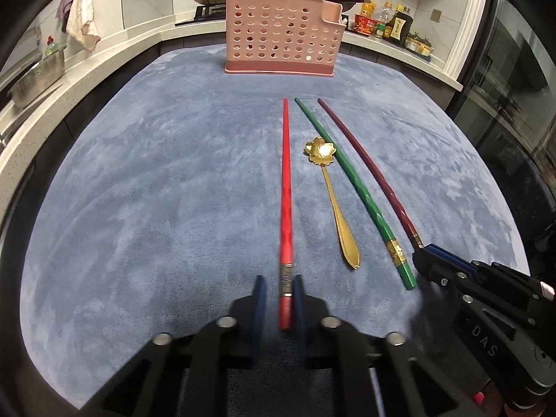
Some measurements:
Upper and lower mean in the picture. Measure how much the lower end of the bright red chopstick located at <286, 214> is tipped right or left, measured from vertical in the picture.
0°.
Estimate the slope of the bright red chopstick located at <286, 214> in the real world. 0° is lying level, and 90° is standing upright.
0°.
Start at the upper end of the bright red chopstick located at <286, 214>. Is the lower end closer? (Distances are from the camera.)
Yes.
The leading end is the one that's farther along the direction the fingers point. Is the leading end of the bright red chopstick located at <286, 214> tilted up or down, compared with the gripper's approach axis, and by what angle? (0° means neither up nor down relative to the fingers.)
46° up.
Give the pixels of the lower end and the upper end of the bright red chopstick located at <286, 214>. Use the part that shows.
<285, 329> and <285, 98>
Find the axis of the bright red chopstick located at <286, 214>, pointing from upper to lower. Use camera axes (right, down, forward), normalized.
x=-0.02, y=0.83, z=-0.56
